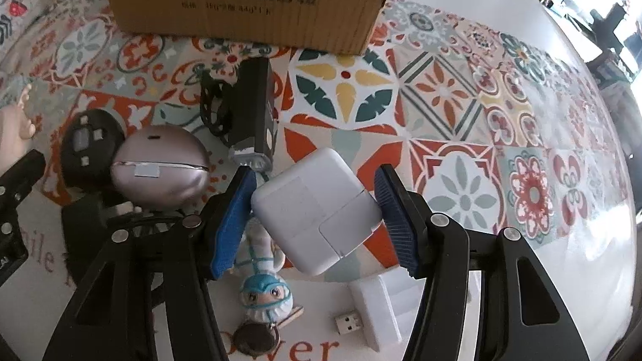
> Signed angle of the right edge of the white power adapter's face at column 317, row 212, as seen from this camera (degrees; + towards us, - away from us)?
-8
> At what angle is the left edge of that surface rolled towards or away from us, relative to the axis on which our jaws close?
8° towards us
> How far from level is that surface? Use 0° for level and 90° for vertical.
7°
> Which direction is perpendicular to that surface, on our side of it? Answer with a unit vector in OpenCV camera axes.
[0.16, -0.17, -0.97]
